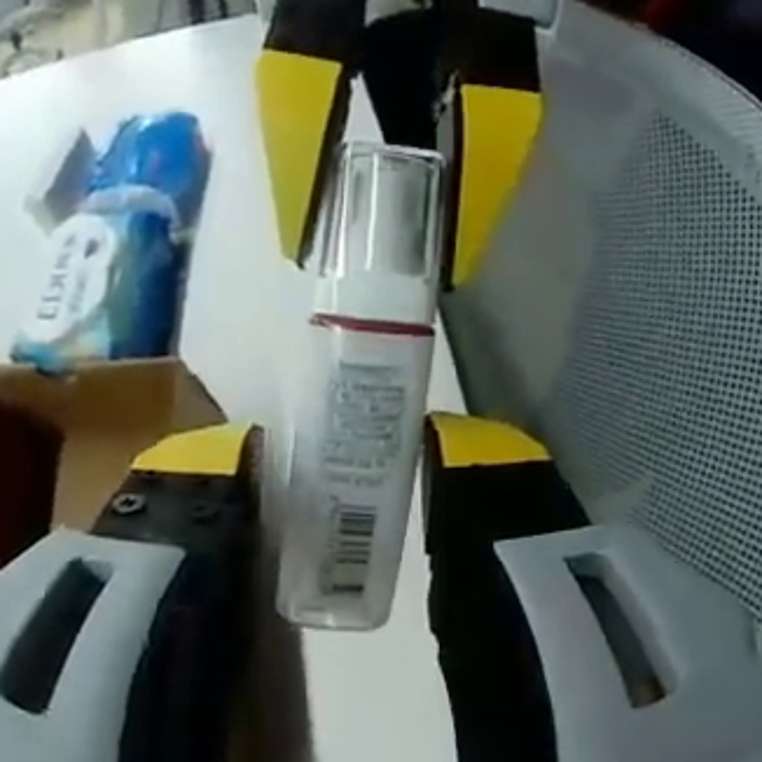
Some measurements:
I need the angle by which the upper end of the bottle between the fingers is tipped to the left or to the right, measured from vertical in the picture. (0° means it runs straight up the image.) to the right by 7 degrees
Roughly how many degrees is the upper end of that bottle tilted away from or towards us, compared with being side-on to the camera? towards us by 10 degrees
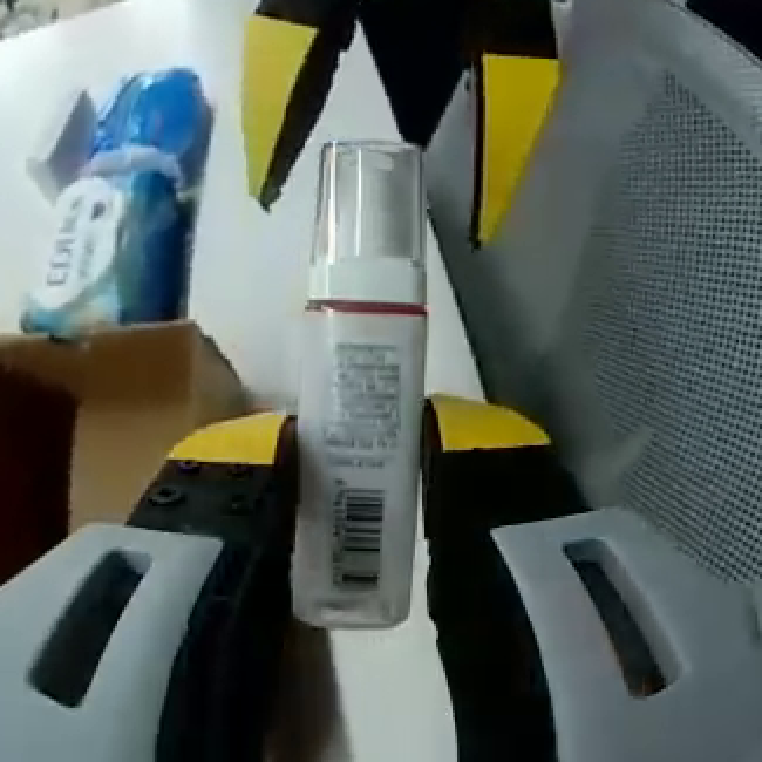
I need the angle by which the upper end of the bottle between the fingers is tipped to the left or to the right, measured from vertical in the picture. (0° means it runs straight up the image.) to the right by 2 degrees
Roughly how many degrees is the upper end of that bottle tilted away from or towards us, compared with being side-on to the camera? towards us by 4 degrees
